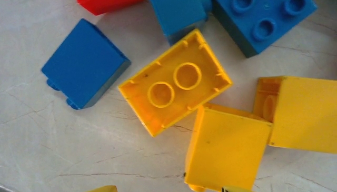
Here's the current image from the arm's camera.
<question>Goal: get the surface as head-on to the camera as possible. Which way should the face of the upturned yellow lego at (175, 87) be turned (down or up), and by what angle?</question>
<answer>Turn it 2° up</answer>
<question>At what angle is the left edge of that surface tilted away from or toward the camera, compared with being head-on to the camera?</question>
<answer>4° away</answer>
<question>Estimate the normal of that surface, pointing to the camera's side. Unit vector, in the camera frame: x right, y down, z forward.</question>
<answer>[-0.10, 0.07, -0.99]</answer>
